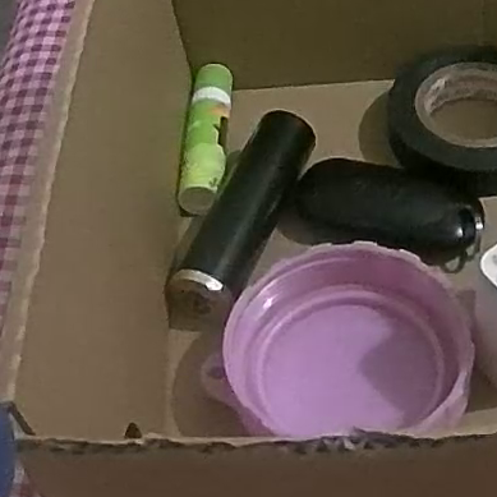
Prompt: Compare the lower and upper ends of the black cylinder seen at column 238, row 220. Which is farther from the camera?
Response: The upper end

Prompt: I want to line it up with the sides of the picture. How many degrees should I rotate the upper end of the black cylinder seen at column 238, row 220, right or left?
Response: Turn it 29 deg left

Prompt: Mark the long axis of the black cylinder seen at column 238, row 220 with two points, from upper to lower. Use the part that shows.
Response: column 296, row 115 and column 181, row 326

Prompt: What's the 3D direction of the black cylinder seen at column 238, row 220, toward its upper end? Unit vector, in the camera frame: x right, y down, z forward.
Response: [0.41, -0.77, 0.49]

